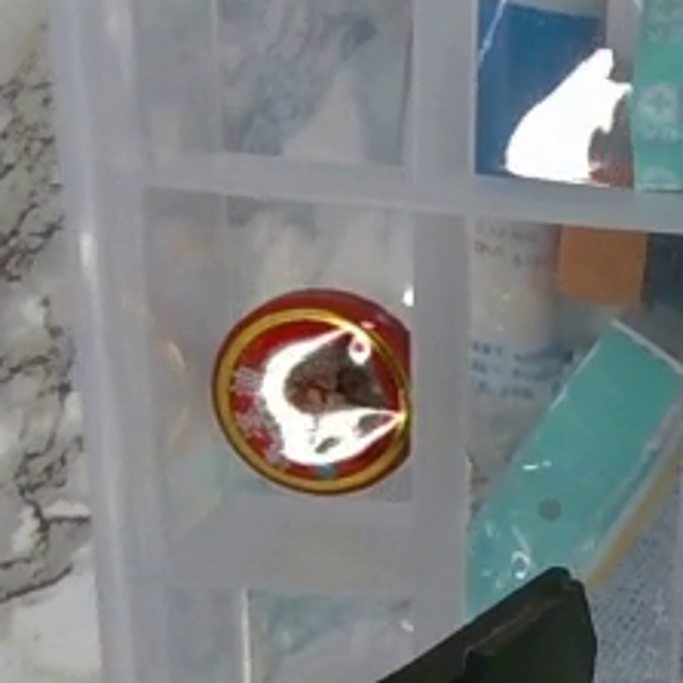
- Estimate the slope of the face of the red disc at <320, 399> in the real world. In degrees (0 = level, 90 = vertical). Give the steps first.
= Normal (right, down, forward): [-0.28, 0.24, -0.93]
Up: [-0.28, 0.22, -0.94]
Result: 1 deg
